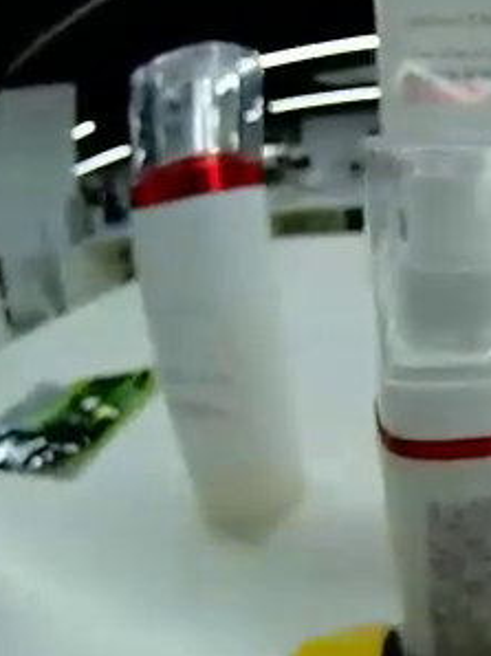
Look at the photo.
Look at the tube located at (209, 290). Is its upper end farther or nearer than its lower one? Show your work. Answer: Ends: upper (199, 44); lower (267, 533)
Axis, lower to upper (right, down, forward): [-0.18, -0.96, -0.20]
Result: Nearer
